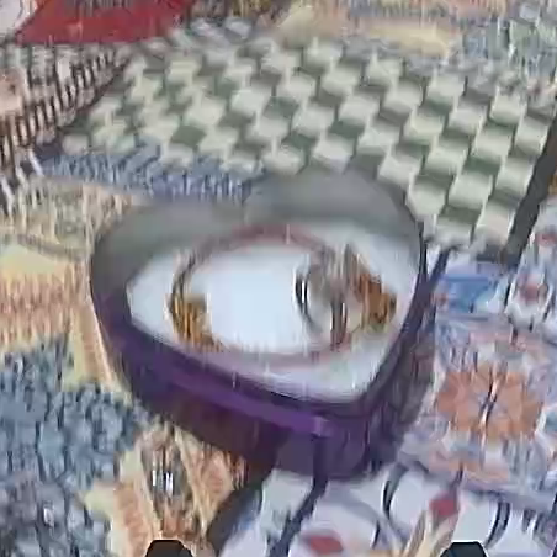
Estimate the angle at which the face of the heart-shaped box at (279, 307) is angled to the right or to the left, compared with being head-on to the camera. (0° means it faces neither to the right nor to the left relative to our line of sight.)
4° left

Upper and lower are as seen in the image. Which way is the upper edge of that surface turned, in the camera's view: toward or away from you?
Away

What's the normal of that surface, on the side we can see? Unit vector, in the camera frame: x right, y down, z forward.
x=-0.05, y=-0.72, z=-0.69

